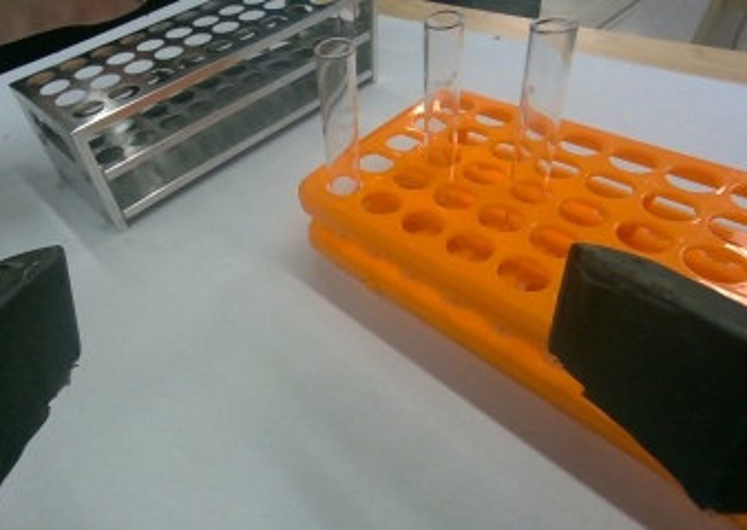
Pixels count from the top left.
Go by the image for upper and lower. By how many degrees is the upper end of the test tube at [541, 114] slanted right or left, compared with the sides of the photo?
Right by 8°.
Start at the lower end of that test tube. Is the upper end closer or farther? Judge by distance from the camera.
Closer.
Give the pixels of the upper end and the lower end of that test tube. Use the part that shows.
[556, 17] and [528, 202]
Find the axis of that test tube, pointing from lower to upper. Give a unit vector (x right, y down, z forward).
x=-0.12, y=-0.64, z=-0.76
